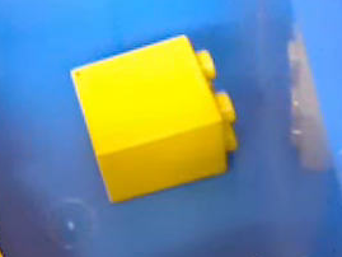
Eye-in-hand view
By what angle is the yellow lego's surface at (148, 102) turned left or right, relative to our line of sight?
4 degrees left
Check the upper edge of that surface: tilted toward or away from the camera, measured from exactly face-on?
away
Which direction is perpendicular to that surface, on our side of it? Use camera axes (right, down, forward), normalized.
[-0.04, -0.42, -0.91]
